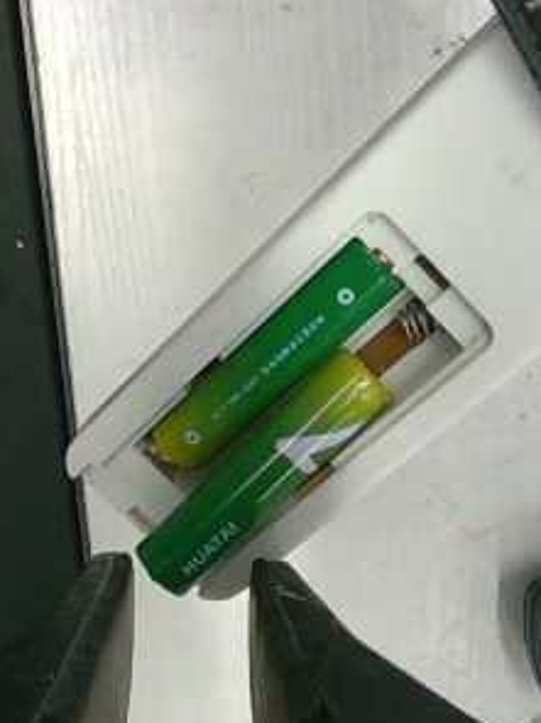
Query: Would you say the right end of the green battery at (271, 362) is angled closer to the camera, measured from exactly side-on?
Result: Yes
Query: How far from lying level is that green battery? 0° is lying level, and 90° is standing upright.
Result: 11 deg
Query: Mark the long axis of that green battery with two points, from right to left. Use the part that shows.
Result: (381, 260) and (164, 461)
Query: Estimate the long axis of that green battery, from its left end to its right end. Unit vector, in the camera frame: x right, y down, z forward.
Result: (0.70, -0.65, -0.31)
